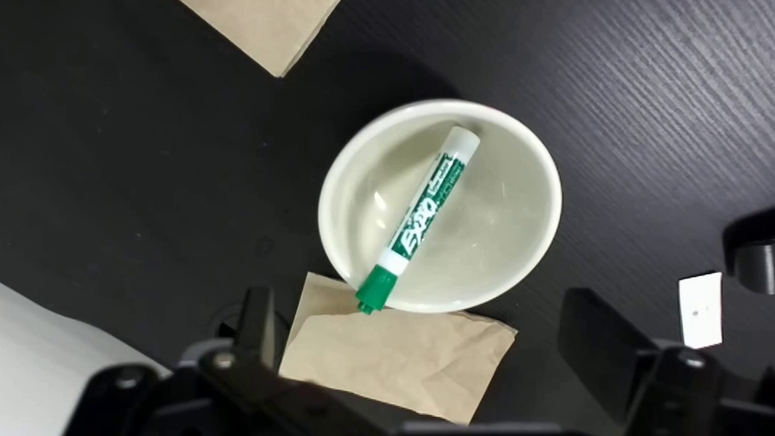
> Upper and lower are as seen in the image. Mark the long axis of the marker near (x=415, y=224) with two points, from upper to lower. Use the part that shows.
(x=469, y=131) and (x=363, y=312)
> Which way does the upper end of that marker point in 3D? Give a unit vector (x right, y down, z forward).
x=0.50, y=-0.86, z=0.13
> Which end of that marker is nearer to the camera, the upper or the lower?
lower
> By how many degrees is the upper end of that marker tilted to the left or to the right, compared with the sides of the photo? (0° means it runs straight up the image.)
right by 30 deg
